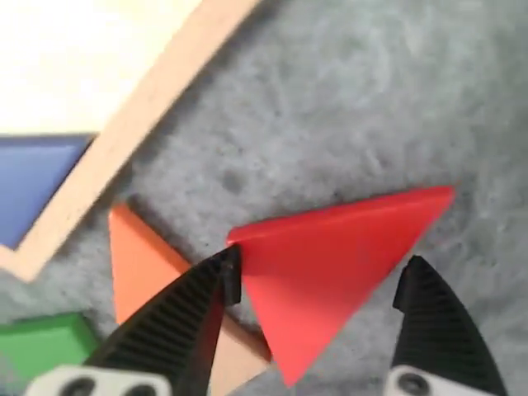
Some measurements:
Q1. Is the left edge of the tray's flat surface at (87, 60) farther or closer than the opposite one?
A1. farther

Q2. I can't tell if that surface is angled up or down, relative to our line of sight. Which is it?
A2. down

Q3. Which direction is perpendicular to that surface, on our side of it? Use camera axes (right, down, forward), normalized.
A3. x=-0.08, y=0.46, z=-0.88

